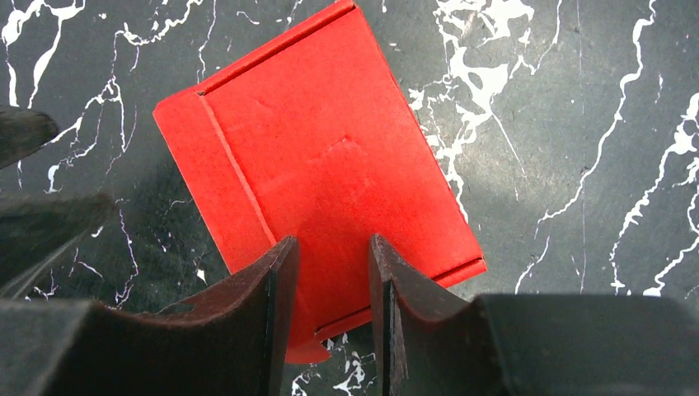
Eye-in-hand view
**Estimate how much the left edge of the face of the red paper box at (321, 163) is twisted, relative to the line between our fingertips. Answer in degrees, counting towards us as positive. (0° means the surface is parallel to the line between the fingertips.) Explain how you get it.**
Normal (right, down, forward): x=-0.10, y=0.03, z=-0.99
Line between the fingertips: x=1.00, y=-0.01, z=0.01
Result: -7

